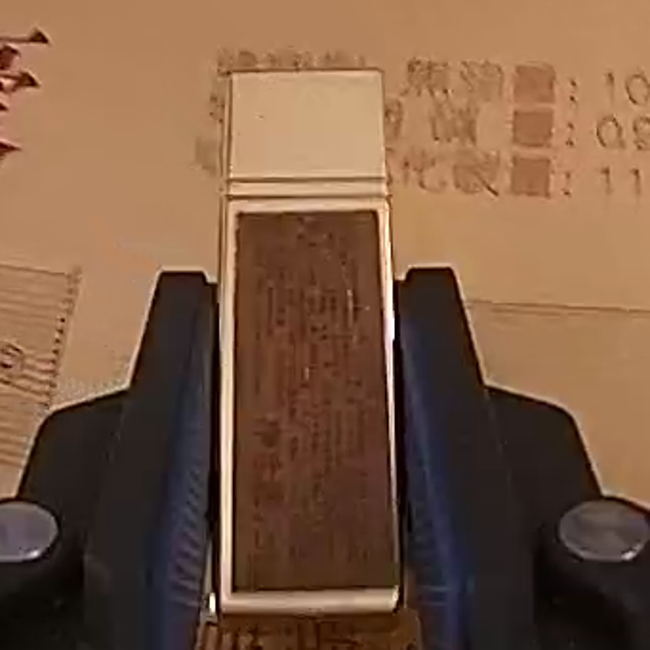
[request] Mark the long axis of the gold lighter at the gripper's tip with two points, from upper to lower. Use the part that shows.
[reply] x=301, y=71 and x=309, y=613
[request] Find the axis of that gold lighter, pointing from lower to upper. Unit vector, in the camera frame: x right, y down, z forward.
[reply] [-0.02, -0.95, 0.31]
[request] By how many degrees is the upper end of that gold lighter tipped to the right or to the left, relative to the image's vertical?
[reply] 1° left
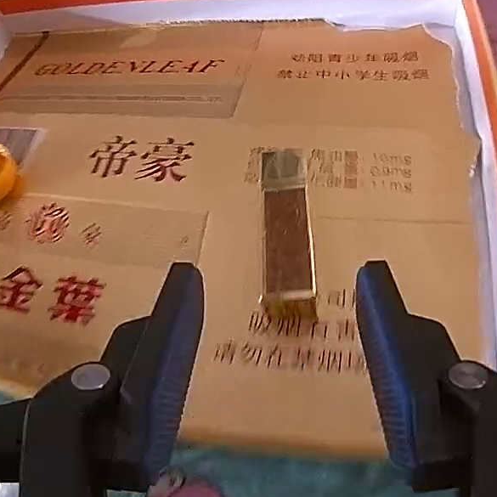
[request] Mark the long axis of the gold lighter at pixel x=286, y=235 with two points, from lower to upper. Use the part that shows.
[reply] x=290, y=321 and x=283, y=149
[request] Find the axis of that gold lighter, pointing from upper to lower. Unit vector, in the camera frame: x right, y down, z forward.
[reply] [0.00, 0.88, -0.47]
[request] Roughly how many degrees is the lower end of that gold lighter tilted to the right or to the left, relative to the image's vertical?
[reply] 3° right
